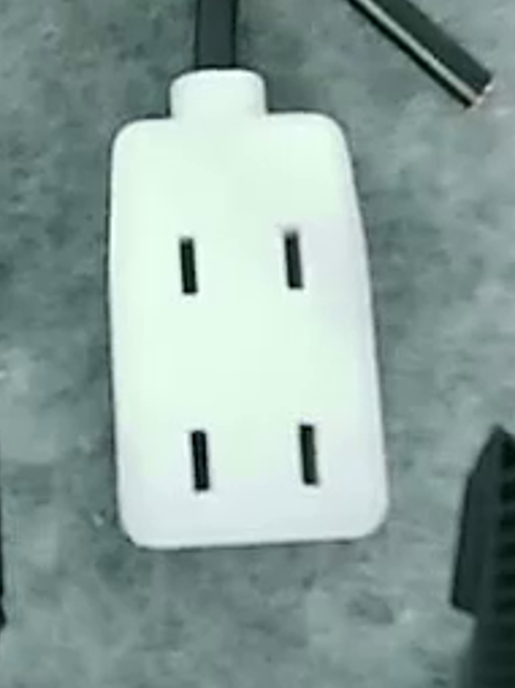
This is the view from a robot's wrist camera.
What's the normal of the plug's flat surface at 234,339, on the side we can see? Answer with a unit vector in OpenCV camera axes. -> [0.12, -0.10, -0.99]
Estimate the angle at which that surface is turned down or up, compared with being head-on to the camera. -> 6° up.
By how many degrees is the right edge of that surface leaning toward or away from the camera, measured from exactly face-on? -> 6° away.
